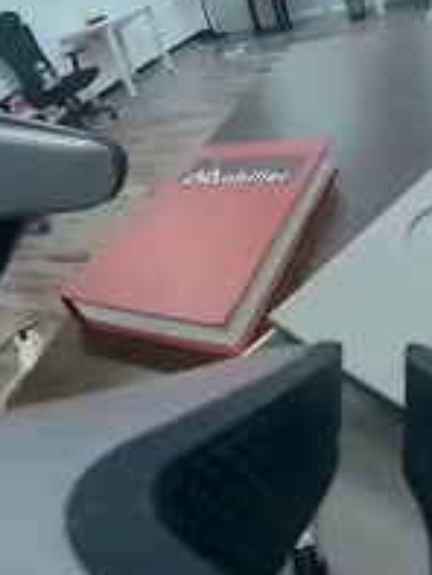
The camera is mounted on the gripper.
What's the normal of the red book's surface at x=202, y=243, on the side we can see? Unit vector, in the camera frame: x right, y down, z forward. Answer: (-0.37, -0.69, -0.63)
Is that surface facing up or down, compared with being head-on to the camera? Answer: up
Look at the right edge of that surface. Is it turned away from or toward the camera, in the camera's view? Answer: toward the camera
